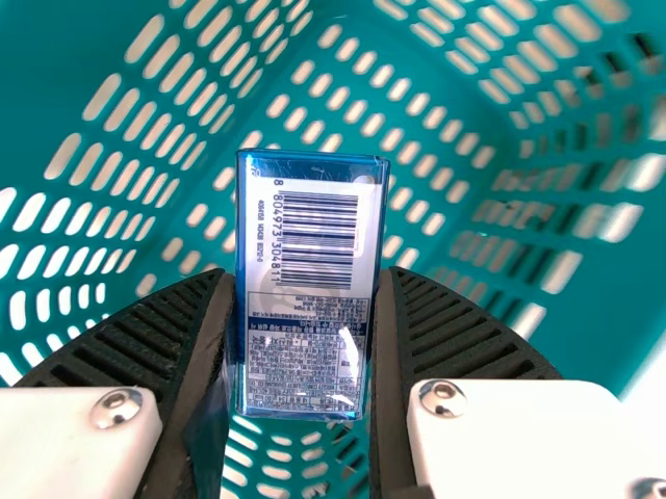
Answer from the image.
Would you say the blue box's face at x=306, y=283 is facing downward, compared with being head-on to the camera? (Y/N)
Y
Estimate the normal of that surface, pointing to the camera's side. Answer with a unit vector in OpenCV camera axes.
(0.01, 0.24, -0.97)
